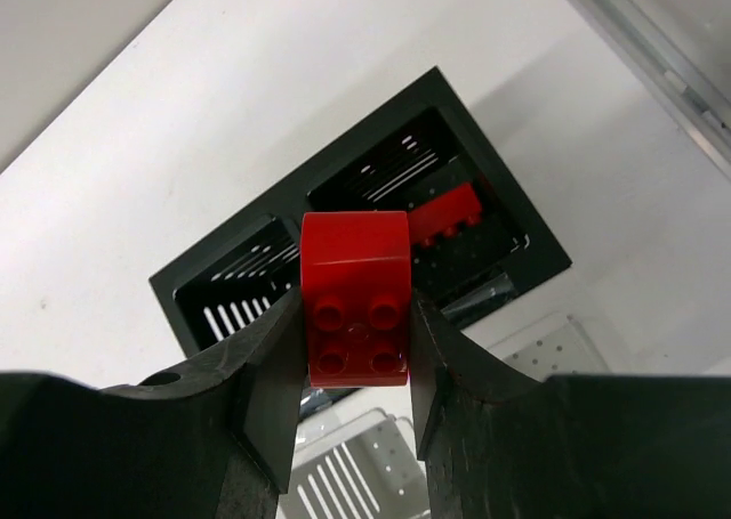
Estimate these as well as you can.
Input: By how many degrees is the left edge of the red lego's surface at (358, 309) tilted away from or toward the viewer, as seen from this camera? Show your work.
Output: Normal (right, down, forward): x=-0.01, y=0.31, z=-0.95
Result: away from the viewer by 1°
